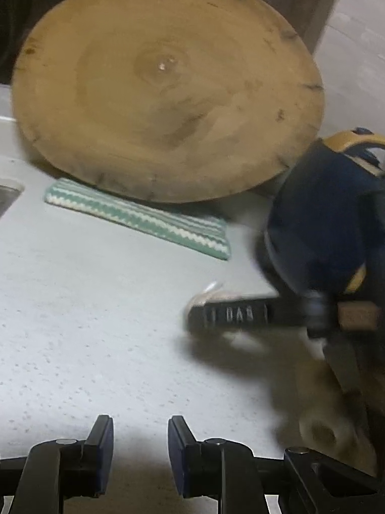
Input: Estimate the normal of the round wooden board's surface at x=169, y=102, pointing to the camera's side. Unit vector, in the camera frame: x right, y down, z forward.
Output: [0.02, 0.22, -0.97]
